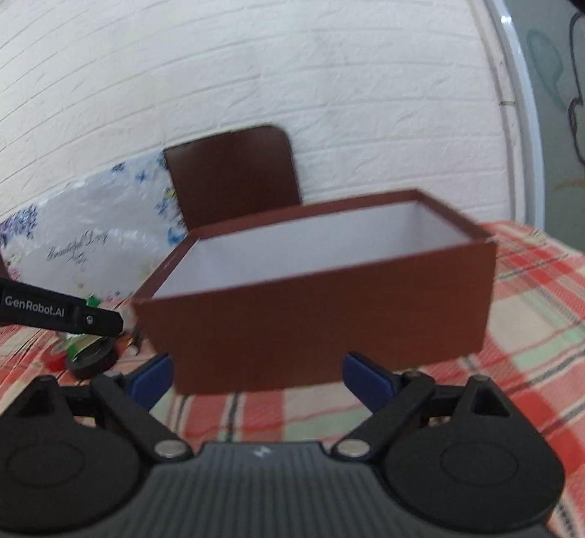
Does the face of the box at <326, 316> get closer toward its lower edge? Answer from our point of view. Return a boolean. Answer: false
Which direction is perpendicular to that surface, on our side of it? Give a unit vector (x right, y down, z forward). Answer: (0.00, 0.46, -0.89)
